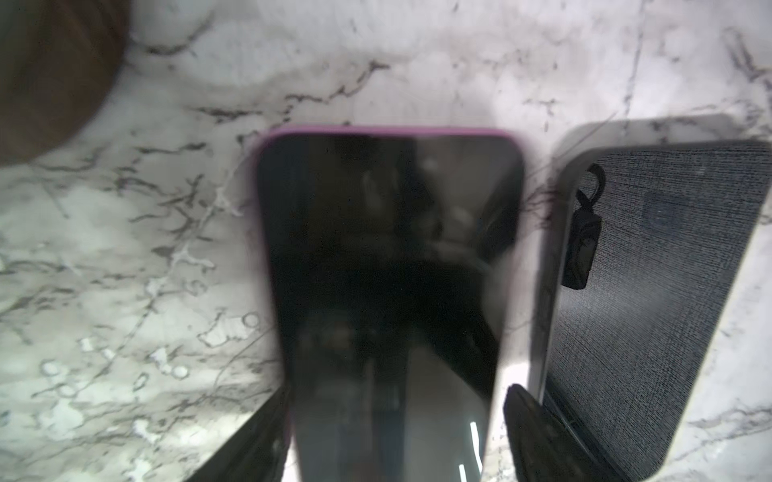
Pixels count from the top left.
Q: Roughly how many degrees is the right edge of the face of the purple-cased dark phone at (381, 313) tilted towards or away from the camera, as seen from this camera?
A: 5 degrees away from the camera
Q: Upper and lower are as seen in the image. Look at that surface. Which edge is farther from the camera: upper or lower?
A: The lower edge
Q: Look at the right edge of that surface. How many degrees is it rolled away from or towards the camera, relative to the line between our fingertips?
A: 7 degrees away from the camera
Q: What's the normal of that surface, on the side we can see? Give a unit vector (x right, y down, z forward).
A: x=0.09, y=0.28, z=-0.96
